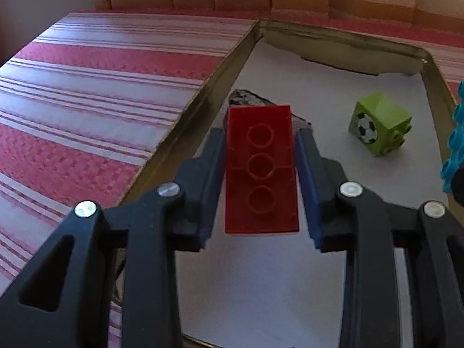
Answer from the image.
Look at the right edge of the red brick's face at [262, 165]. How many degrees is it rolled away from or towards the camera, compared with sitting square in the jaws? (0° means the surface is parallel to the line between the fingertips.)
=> 4 degrees towards
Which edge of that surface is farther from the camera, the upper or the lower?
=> Upper
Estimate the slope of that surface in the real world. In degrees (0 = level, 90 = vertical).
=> 20 degrees
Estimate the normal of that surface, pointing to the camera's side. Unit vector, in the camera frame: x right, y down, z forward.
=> [-0.15, -0.28, -0.95]
